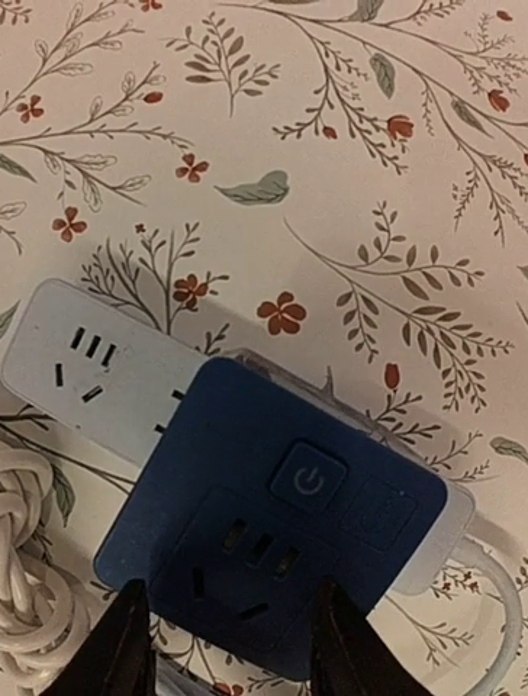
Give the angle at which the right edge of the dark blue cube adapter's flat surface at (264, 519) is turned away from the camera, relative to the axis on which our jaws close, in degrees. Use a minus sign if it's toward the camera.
-6
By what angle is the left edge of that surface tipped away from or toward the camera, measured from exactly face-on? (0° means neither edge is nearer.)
2° away from the camera
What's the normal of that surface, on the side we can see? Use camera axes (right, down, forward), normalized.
(-0.03, -0.02, -1.00)
